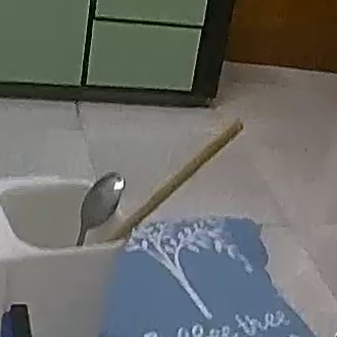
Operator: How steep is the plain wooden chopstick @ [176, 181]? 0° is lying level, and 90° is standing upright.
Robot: 60°
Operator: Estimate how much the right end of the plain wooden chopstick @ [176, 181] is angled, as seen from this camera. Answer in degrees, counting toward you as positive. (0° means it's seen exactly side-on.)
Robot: 27
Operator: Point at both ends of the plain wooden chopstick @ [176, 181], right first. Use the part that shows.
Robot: [240, 121] and [111, 240]
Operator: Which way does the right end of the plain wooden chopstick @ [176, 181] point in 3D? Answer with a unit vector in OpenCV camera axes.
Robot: (0.66, -0.61, -0.45)
